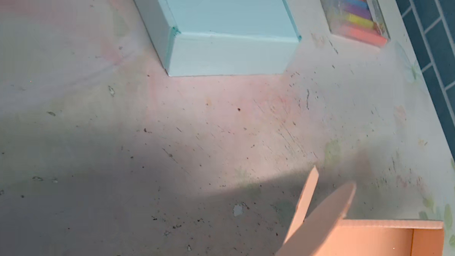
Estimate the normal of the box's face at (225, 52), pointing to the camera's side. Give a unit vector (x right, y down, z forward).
(0.42, 0.78, -0.46)
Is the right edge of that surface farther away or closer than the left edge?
Farther away
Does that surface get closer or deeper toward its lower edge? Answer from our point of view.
Deeper
